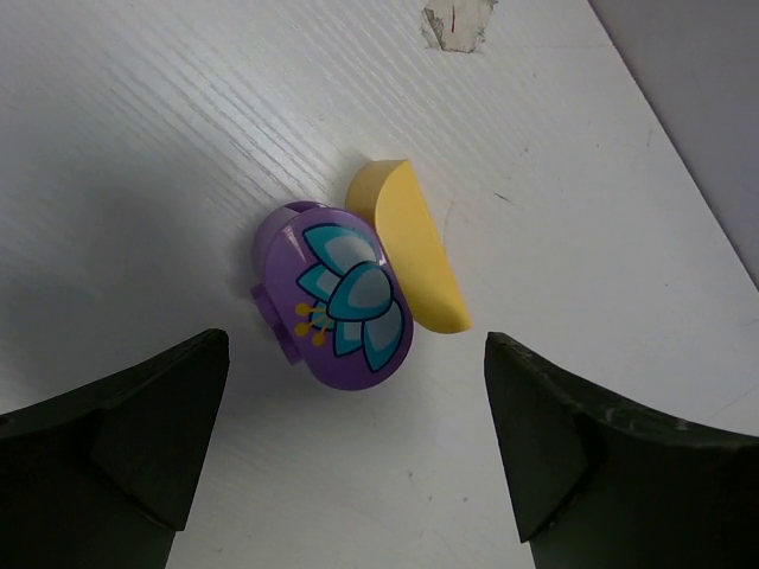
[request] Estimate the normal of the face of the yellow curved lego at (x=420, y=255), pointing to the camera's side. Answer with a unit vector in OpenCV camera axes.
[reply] x=0.39, y=0.18, z=-0.91
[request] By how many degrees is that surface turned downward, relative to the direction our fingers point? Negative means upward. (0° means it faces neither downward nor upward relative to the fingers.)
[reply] -39
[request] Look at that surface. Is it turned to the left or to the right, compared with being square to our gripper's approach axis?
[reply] to the right
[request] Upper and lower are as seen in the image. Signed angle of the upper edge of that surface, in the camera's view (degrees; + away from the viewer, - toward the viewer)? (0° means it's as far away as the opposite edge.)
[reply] -8
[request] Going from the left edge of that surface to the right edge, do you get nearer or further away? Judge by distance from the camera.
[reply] further away
